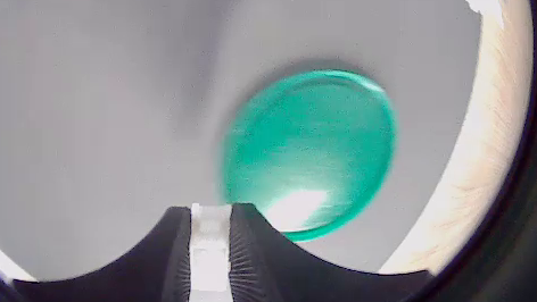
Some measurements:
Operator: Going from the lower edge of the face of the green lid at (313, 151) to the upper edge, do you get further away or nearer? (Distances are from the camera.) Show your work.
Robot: Normal (right, down, forward): [0.13, 0.28, -0.95]
Result: nearer
